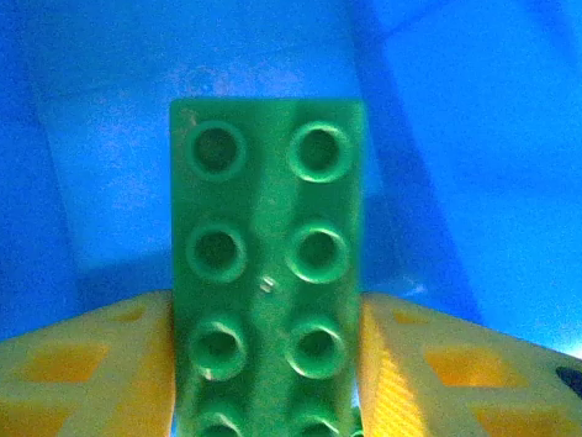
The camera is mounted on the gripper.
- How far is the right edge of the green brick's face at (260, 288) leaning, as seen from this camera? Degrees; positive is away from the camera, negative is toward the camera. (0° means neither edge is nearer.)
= 1
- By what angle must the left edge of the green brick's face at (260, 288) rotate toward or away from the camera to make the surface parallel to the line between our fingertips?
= turn it 2° away from the camera
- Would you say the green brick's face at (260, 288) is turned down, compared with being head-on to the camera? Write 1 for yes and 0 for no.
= 1
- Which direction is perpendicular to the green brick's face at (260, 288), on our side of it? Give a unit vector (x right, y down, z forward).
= [0.08, 0.24, -0.97]
